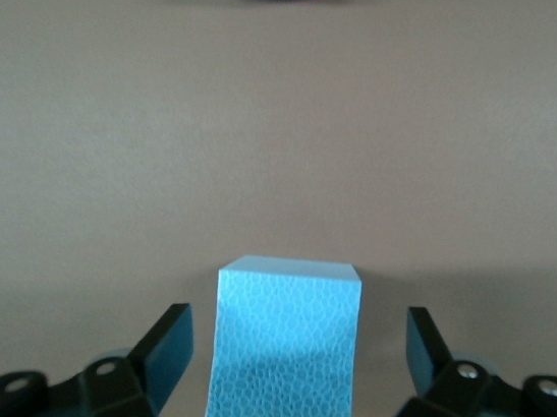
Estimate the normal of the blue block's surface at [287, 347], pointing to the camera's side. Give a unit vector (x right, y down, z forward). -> (-0.08, -0.06, -0.99)
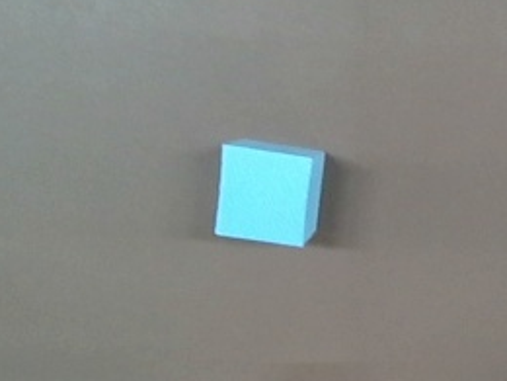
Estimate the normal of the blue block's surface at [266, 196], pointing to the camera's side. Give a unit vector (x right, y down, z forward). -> (-0.20, 0.11, -0.97)
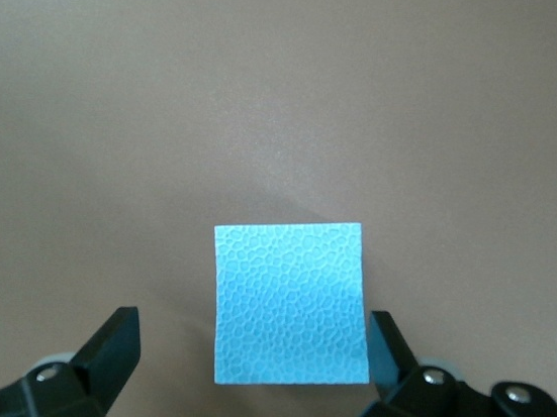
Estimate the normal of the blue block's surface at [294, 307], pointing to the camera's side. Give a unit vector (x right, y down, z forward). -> (-0.06, -0.14, -0.99)
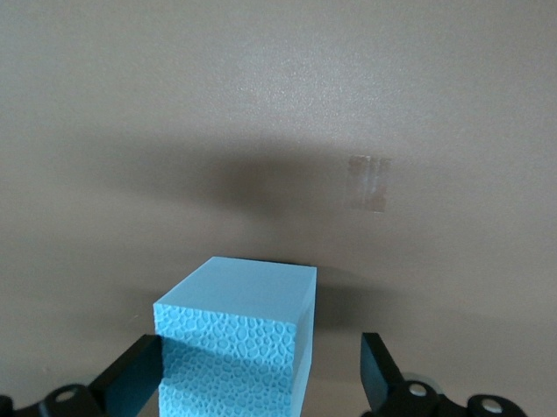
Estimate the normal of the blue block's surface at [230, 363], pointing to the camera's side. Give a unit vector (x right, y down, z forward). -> (-0.19, 0.16, -0.97)
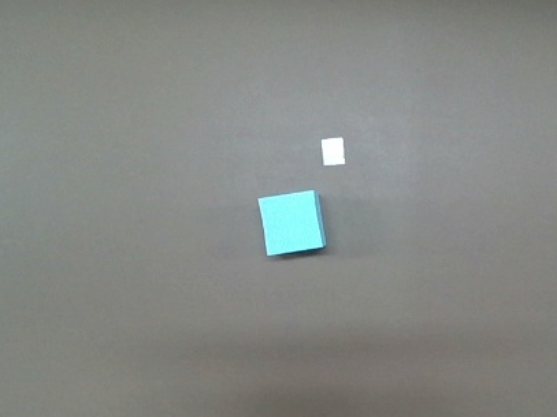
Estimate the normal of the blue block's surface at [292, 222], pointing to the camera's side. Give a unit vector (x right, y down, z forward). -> (-0.14, -0.05, -0.99)
